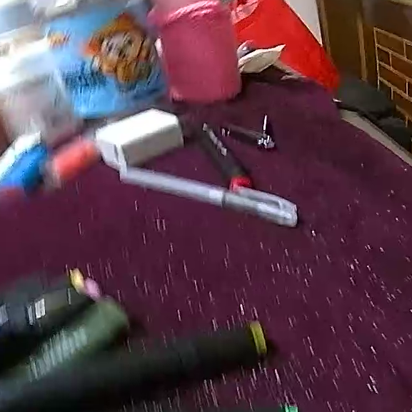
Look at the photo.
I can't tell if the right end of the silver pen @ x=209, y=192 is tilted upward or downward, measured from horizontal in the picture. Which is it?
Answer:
downward
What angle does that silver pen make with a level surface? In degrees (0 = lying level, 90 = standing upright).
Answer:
2 deg
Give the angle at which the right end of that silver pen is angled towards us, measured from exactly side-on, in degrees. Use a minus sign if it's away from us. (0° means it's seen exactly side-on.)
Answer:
38
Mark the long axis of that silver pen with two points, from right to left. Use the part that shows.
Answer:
x=299, y=215 and x=118, y=175
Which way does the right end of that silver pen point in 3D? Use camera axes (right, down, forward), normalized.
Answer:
[0.79, 0.19, -0.59]
